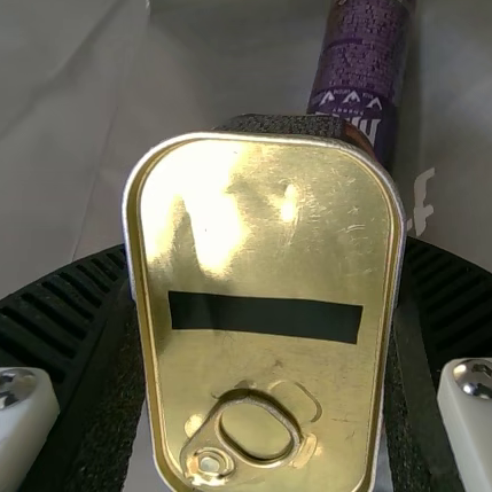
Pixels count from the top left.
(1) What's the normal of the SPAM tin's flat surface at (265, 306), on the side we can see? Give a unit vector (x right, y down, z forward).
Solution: x=-0.18, y=0.30, z=-0.94
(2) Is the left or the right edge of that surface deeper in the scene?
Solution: Left
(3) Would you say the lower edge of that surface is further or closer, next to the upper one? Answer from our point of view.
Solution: Further
